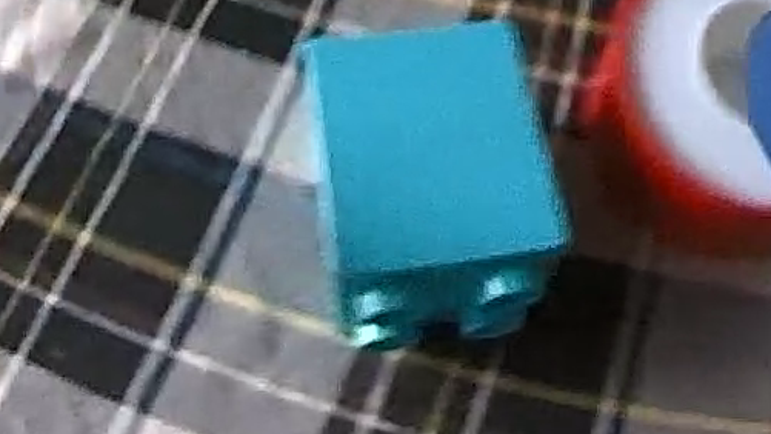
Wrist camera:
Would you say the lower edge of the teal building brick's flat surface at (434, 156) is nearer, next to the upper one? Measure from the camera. yes
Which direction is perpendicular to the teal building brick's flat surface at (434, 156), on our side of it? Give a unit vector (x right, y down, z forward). x=0.03, y=-0.38, z=-0.93
